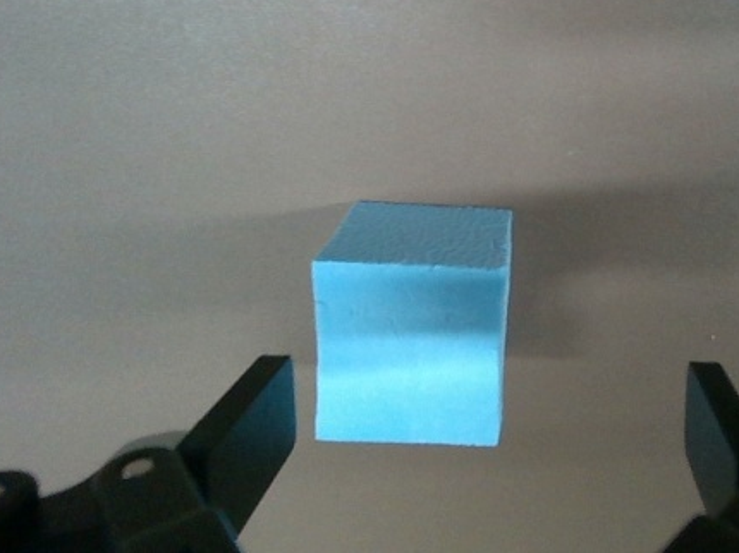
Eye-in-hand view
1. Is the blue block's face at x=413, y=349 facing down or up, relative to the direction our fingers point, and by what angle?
Down by 8 deg
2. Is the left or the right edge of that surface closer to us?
The right edge
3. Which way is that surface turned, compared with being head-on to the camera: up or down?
Down
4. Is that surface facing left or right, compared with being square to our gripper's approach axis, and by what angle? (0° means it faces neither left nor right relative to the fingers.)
Right by 2 deg
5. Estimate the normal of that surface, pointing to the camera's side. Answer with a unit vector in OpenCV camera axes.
[-0.19, 0.40, -0.90]
